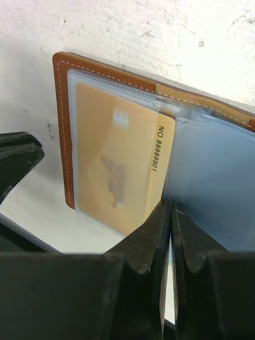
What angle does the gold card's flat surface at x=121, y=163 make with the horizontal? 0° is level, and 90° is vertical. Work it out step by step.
Normal (right, down, forward): [-0.58, 0.43, -0.69]
Up: [-0.55, 0.45, -0.70]
Result: 2°
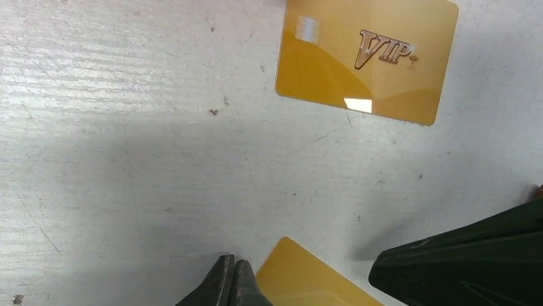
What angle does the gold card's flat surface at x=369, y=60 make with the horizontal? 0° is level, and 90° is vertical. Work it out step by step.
Normal (right, down, forward): [0.41, 0.05, -0.91]
Up: [0.41, 0.05, -0.91]
Result: 0°
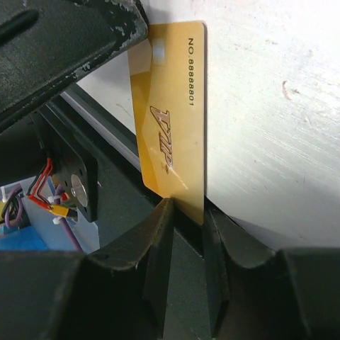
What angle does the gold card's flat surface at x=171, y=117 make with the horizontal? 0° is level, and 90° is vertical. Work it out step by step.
Normal (right, down, forward): [-0.78, 0.33, -0.53]
Up: [-0.78, 0.30, -0.55]
Result: 2°
